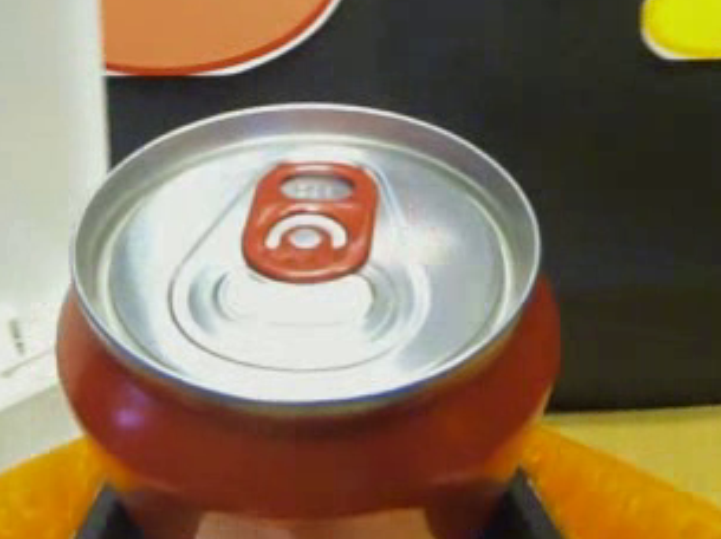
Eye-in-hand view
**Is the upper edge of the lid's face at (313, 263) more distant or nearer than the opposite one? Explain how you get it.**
Normal (right, down, forward): [0.03, -0.45, -0.89]
Result: more distant

